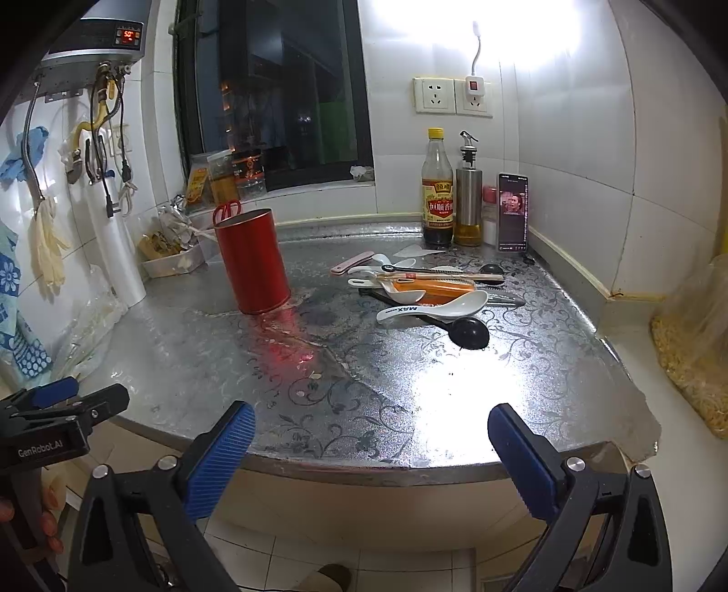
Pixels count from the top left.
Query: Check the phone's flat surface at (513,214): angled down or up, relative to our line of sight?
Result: down
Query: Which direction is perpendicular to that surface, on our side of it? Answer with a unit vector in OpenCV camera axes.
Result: x=0.04, y=0.39, z=-0.92
